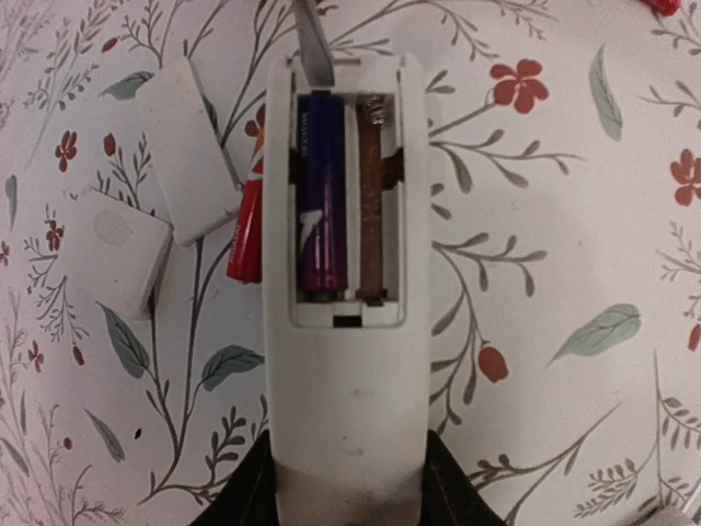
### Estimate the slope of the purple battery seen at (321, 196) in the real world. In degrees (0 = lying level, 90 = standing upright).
0 deg

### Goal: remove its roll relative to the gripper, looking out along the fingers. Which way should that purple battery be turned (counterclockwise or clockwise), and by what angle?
turn it 1 deg clockwise

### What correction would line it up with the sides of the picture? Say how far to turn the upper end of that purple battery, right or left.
turn it 1 deg right

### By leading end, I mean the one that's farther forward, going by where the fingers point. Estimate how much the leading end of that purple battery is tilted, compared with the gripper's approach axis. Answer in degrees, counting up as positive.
64

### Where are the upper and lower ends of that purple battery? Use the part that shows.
(321, 93) and (322, 299)

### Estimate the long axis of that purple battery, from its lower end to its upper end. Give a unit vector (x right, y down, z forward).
(-0.02, -1.00, 0.00)

